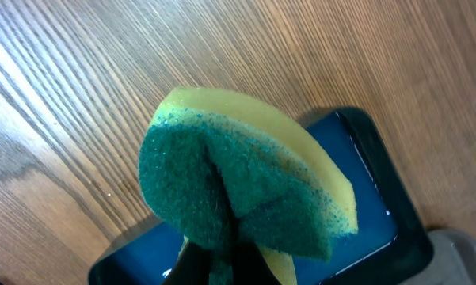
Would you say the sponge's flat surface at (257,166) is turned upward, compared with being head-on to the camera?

No

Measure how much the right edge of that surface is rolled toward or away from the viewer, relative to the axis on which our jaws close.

Toward the viewer by 2 degrees

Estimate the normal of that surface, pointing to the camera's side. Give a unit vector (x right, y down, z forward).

[0.02, 0.28, -0.96]

